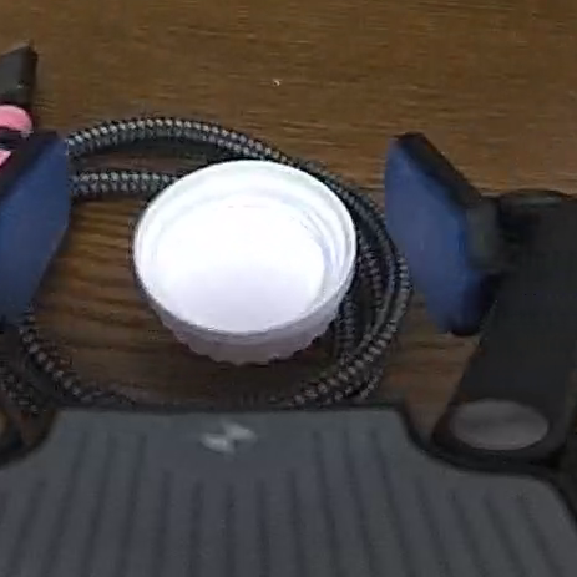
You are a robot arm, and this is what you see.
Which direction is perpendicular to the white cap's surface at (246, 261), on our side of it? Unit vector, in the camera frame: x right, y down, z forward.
(0.11, -0.51, -0.85)
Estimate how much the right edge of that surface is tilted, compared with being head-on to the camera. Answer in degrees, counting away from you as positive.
5
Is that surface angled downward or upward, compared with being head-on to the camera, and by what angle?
33 degrees upward.
